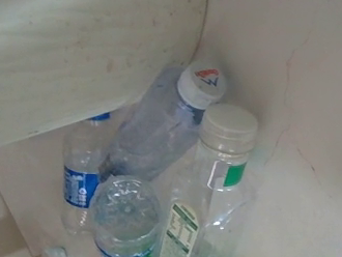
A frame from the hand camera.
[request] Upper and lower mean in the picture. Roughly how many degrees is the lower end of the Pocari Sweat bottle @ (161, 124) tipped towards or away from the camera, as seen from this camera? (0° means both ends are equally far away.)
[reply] Away by 46°
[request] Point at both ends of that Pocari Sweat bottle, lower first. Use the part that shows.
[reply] (107, 186) and (214, 65)
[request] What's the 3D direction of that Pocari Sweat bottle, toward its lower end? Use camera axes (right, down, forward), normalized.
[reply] [-0.48, 0.54, 0.69]
